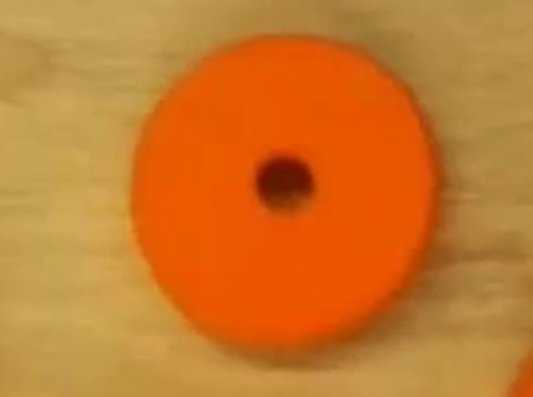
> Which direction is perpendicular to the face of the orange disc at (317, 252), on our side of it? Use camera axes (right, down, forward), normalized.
(-0.02, -0.09, -1.00)
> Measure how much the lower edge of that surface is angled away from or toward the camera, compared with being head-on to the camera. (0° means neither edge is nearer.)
toward the camera by 3 degrees
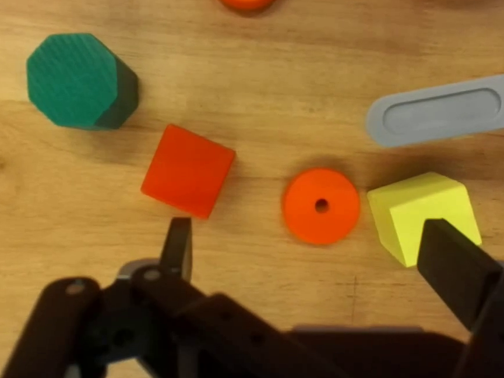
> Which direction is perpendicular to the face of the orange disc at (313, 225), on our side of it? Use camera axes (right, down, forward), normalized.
(0.06, 0.11, -0.99)
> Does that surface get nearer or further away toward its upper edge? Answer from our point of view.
nearer
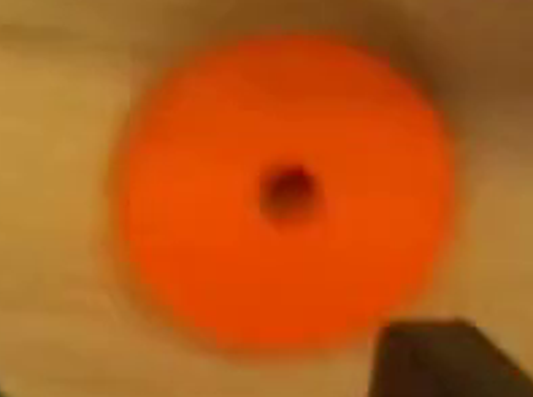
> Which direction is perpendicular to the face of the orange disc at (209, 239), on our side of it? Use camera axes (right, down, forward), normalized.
(0.22, 0.21, -0.95)
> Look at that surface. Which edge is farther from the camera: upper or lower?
the lower edge
